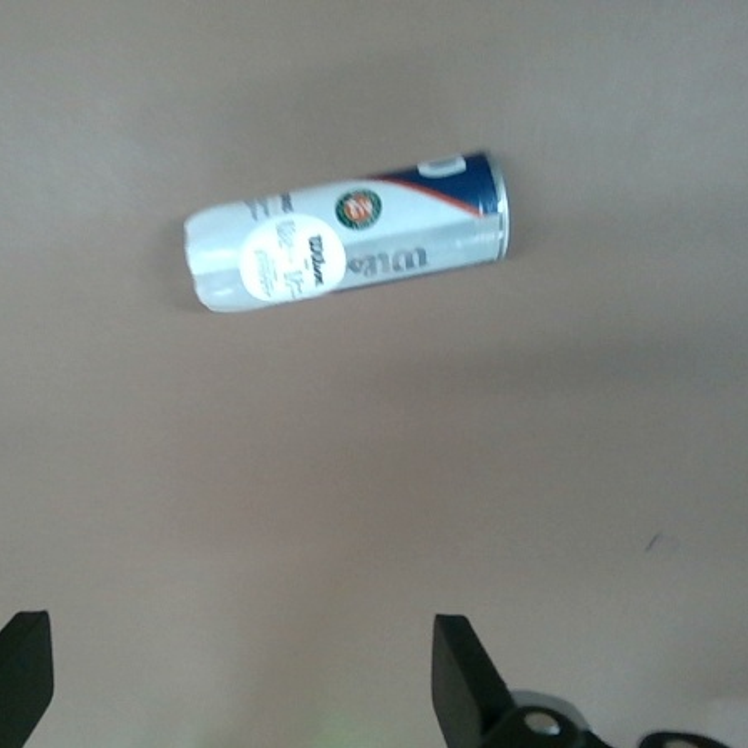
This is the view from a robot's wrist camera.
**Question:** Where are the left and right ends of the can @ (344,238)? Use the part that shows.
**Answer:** (190,272) and (507,202)

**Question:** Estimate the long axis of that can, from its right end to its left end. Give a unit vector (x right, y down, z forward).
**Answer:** (-0.98, 0.20, -0.05)

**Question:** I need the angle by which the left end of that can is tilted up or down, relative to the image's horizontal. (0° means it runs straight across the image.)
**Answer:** Down by 13°.

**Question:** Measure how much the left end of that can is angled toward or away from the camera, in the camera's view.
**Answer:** Toward by 3°.

